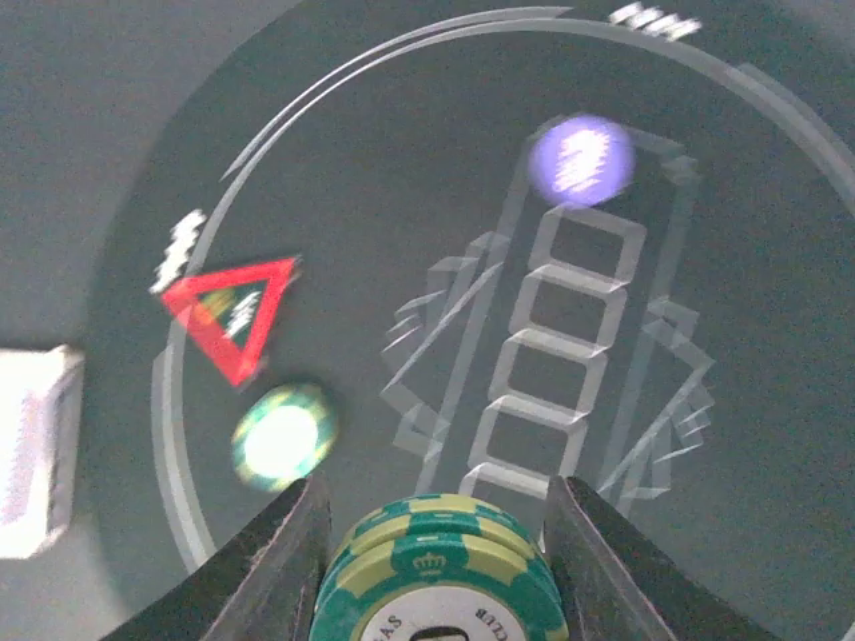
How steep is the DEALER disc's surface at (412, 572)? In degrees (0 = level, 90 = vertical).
13°.
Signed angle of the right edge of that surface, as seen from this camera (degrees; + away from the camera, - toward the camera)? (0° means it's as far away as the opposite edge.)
0
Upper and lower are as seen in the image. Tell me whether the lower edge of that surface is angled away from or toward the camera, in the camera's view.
Away.
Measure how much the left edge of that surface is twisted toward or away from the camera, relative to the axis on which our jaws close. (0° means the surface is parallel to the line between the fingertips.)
3° toward.
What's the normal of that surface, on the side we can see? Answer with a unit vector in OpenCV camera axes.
(0.03, 0.12, -0.99)
